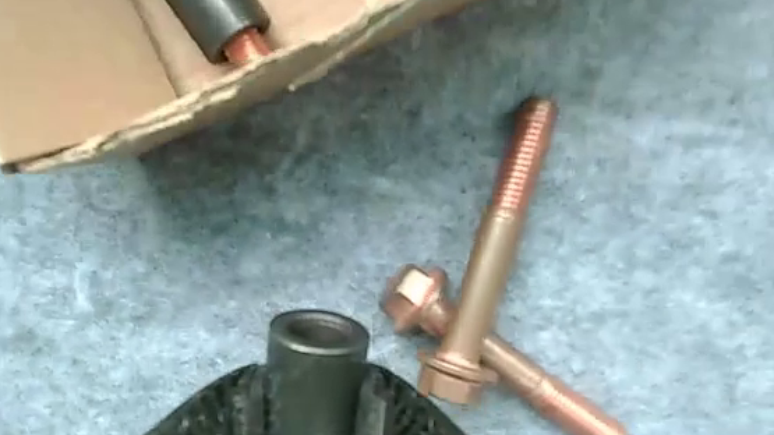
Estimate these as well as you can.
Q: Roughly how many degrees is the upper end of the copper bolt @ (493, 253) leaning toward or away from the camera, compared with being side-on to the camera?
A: 2° away from the camera
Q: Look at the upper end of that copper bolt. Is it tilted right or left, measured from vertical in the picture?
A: right
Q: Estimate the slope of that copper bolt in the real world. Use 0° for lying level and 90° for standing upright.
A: 13°
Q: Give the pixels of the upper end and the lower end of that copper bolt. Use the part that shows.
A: (542, 99) and (447, 401)
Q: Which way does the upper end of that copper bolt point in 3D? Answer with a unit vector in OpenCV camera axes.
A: x=0.29, y=-0.96, z=0.04
